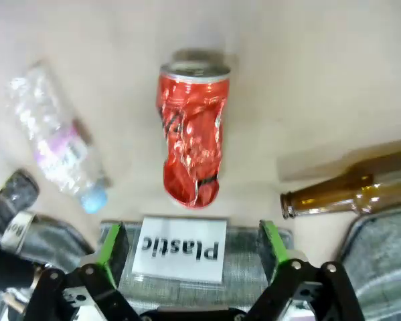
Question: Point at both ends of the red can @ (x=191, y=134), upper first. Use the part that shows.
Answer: (x=193, y=61) and (x=189, y=207)

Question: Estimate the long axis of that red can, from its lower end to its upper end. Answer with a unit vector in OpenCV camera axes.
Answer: x=0.05, y=-0.79, z=-0.61

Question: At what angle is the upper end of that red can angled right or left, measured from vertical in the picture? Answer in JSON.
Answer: {"direction": "right", "degrees": 1}

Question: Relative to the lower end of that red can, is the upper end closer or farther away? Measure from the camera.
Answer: closer

